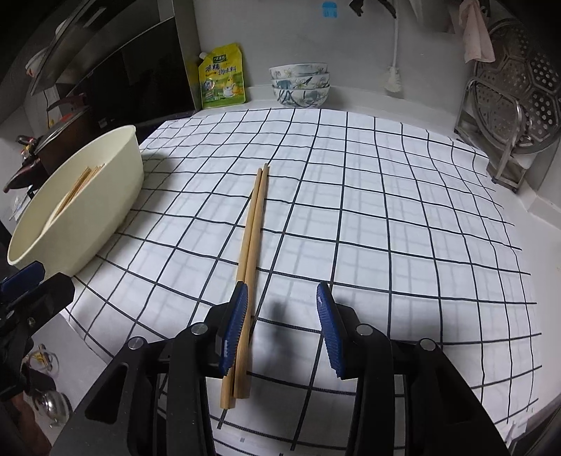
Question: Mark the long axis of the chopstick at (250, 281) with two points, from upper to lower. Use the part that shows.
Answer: (266, 163) and (240, 398)

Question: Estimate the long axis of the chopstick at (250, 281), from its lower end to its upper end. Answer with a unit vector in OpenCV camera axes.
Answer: x=0.03, y=-0.76, z=0.65

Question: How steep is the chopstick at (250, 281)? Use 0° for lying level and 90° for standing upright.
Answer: 1°

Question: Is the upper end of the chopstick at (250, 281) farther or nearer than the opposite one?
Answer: farther

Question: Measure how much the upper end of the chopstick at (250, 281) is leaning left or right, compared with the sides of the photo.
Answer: right by 6°

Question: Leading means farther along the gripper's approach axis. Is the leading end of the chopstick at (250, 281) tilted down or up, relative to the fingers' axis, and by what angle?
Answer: up by 38°

